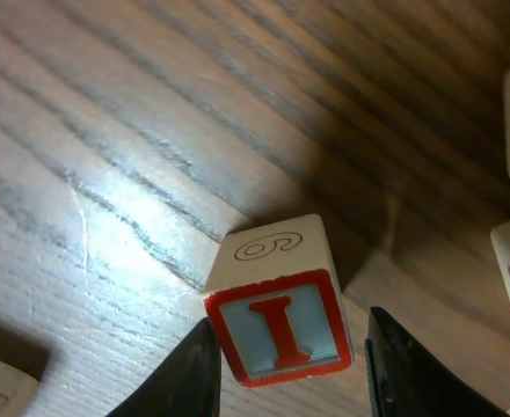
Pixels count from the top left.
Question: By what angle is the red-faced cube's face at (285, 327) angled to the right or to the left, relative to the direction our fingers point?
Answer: to the right by 1°

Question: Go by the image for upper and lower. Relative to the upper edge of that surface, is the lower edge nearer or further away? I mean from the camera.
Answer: further away

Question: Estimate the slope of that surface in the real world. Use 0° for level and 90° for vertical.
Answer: 3°

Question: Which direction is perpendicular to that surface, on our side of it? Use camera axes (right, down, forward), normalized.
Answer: [-0.05, 0.34, -0.94]

